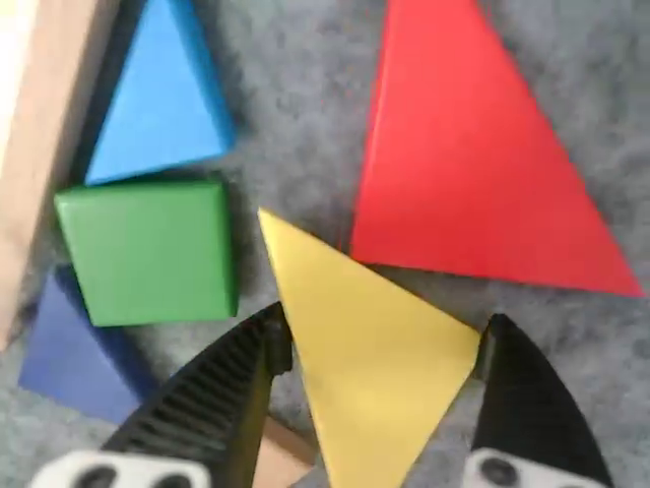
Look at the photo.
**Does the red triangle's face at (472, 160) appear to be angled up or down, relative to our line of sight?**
Down

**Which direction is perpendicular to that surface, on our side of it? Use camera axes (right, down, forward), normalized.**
[-0.03, 0.43, -0.90]

